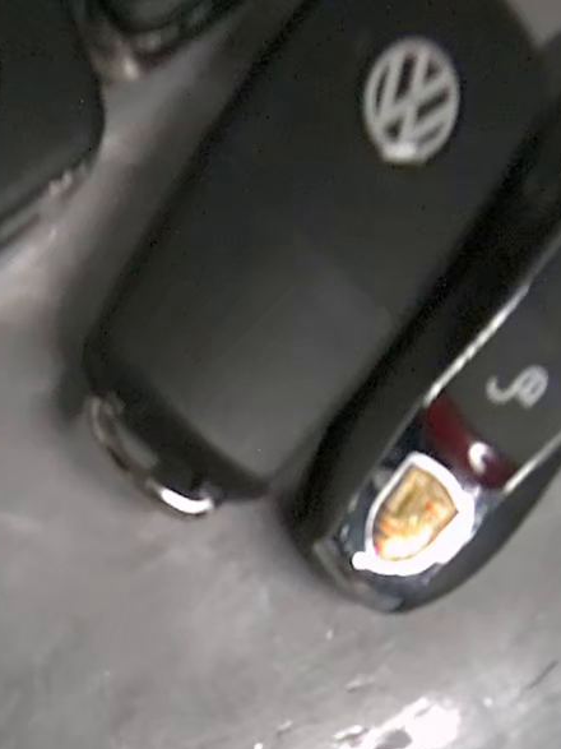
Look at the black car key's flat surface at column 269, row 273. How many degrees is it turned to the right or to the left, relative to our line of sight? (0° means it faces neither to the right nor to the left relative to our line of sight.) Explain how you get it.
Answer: Normal (right, down, forward): [0.42, -0.23, -0.88]
Result: Right by 25°
